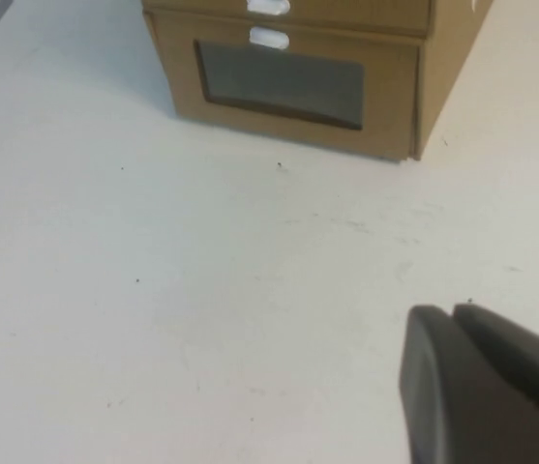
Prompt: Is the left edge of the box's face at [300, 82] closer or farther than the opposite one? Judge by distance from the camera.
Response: Farther

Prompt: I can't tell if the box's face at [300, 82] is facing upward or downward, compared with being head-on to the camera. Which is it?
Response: Downward

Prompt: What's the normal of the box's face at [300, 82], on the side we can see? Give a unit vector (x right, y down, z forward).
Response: x=-0.45, y=0.77, z=-0.45

